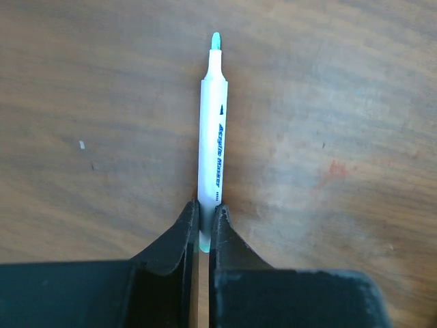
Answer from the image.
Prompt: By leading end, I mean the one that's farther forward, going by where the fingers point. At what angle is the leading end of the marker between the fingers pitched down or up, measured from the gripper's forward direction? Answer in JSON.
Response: {"direction": "up", "degrees": 56}

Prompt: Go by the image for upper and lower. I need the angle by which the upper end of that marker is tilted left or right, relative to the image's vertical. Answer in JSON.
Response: {"direction": "right", "degrees": 3}

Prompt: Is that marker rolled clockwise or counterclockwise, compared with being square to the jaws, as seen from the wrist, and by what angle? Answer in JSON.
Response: {"direction": "clockwise", "degrees": 4}

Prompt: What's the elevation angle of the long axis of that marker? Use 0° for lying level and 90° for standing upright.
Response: 5°

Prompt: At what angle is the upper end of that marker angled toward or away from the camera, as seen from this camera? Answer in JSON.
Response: {"direction": "toward", "degrees": 11}

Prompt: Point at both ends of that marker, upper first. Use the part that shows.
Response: 217,32 and 205,252

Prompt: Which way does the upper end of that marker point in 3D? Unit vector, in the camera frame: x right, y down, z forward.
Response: [0.06, -0.97, -0.23]

